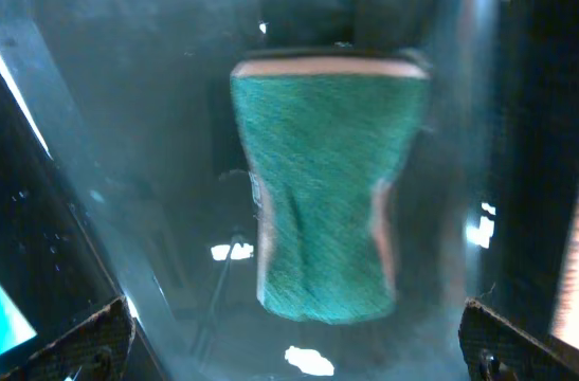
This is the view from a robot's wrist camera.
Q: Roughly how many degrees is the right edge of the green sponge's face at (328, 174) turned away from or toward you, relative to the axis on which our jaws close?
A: Toward by 3°
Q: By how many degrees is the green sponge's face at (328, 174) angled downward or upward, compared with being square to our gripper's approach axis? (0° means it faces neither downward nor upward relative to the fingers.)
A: Down by 2°
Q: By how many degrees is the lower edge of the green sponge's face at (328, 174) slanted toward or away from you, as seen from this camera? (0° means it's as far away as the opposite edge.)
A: Away by 24°
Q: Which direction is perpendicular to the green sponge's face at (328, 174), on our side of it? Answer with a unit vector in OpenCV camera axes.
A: (-0.08, 0.44, -0.89)
